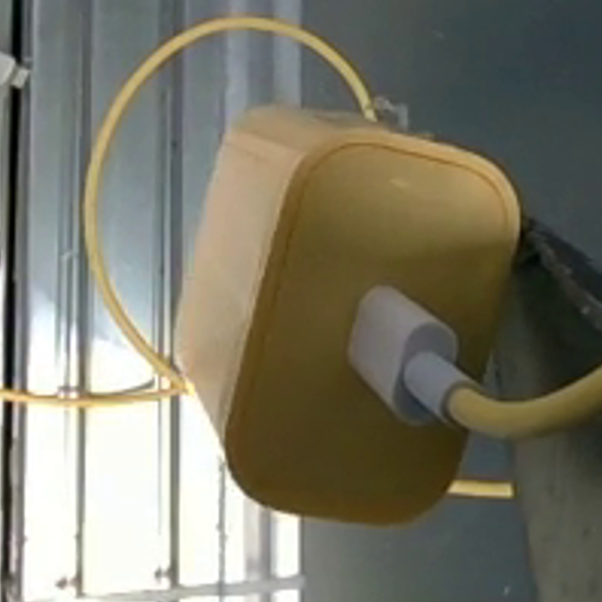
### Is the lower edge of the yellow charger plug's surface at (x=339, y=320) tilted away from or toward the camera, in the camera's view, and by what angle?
17° away from the camera

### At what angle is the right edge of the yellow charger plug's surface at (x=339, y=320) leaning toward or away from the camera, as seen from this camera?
12° away from the camera

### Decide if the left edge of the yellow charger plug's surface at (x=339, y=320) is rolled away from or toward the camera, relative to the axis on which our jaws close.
Toward the camera

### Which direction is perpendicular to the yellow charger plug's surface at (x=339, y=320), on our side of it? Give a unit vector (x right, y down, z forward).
(0.17, 0.27, -0.95)

